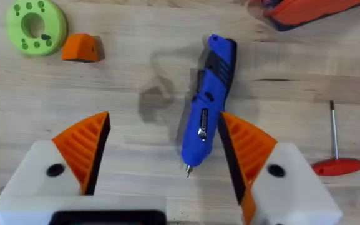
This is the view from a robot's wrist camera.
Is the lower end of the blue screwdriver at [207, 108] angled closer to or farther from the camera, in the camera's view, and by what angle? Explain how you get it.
Ends: lower [187, 177]; upper [227, 37]
Axis, upper to lower (right, down, forward): [-0.26, 0.96, 0.11]
Result: 4° farther

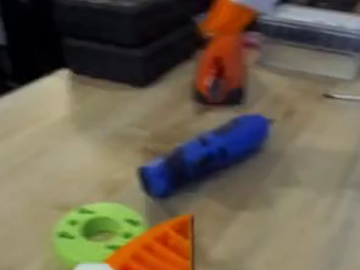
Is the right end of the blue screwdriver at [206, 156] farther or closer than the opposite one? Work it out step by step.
Ends: right [271, 123]; left [143, 188]
Axis, left to right (right, down, forward): [0.76, -0.35, 0.55]
Result: farther

